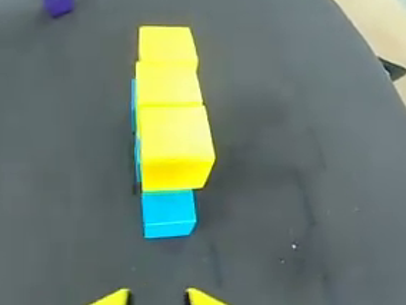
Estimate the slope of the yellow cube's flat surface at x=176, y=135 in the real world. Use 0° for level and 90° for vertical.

1 degree

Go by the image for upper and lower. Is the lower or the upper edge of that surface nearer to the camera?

lower

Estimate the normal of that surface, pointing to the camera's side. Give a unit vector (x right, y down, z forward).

[0.17, -0.50, -0.85]

